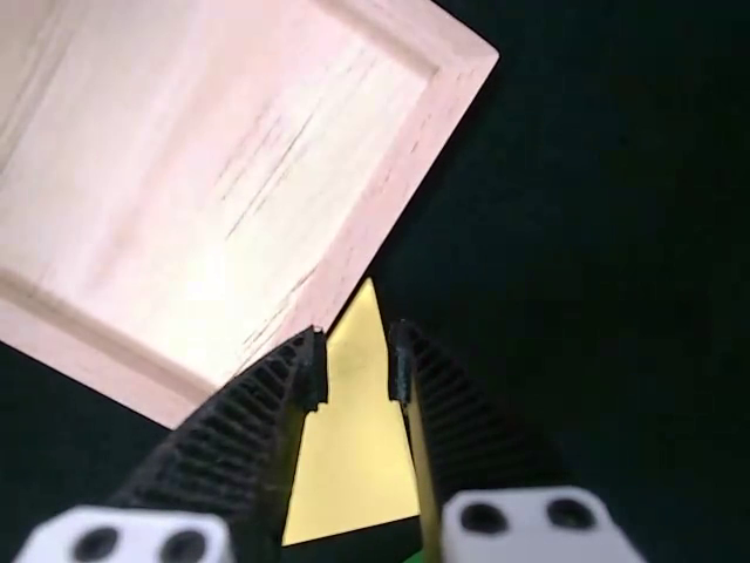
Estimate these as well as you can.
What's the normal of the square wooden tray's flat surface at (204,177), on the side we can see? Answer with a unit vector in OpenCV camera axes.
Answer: (0.05, 0.23, -0.97)
